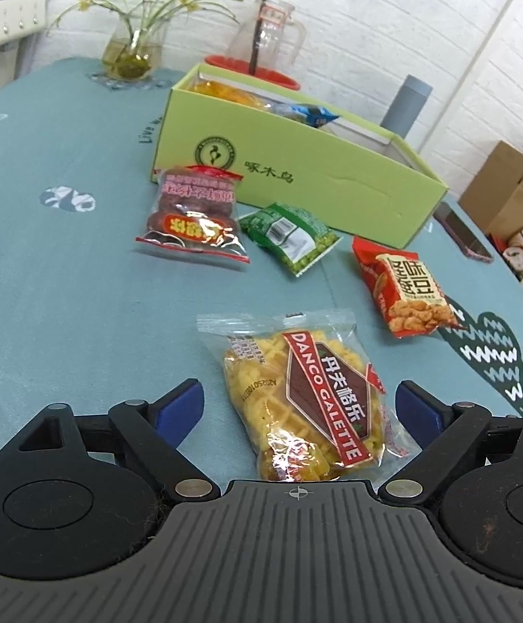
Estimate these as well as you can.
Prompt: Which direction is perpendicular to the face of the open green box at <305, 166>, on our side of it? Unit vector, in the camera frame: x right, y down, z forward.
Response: (0.05, 0.74, -0.67)

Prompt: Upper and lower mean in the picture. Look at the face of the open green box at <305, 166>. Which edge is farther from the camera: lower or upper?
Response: the lower edge

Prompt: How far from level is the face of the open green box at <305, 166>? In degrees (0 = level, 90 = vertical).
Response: 90 degrees

